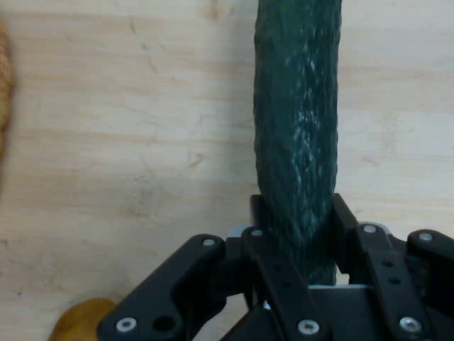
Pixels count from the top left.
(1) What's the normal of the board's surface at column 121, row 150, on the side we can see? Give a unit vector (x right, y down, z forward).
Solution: (-0.08, -0.11, -0.99)
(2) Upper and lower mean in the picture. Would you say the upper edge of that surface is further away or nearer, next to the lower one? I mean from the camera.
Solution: Further away.
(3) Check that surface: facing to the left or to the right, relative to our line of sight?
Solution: To the left.
